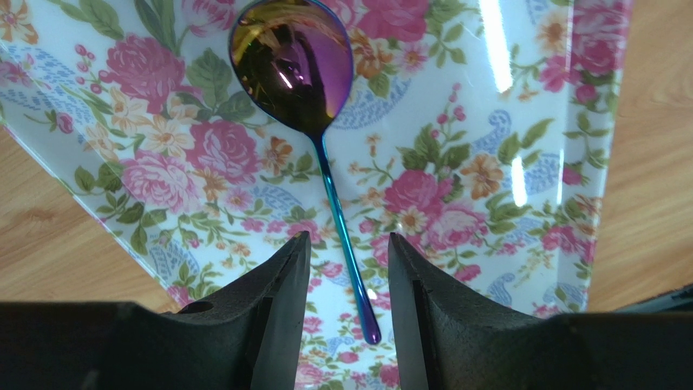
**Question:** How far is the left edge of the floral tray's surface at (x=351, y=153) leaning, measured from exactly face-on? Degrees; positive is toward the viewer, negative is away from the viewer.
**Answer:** 6

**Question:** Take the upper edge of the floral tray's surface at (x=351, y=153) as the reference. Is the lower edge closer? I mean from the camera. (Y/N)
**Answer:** N

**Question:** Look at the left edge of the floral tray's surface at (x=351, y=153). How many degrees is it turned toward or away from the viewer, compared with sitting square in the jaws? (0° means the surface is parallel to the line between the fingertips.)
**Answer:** 5 degrees toward

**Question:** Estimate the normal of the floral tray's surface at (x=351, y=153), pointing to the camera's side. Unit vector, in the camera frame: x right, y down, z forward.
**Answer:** (0.08, 0.57, -0.82)

